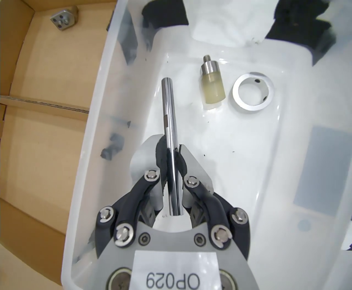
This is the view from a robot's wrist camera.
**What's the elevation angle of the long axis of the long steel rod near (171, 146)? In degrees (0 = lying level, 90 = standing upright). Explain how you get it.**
Ends: upper (167, 77); lower (175, 215)
Axis, lower to upper (right, down, forward): x=-0.07, y=-0.99, z=0.10
Up: x=-0.12, y=-0.03, z=-0.99
Result: 4 deg

